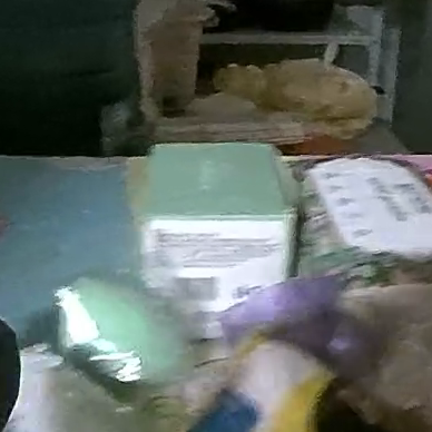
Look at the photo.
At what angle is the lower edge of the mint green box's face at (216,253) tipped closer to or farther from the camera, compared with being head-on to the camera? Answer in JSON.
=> {"direction": "farther", "degrees": 24}
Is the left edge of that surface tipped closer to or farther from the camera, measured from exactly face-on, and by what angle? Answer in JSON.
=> {"direction": "closer", "degrees": 1}
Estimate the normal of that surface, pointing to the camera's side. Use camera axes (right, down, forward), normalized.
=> (0.02, 0.36, -0.93)
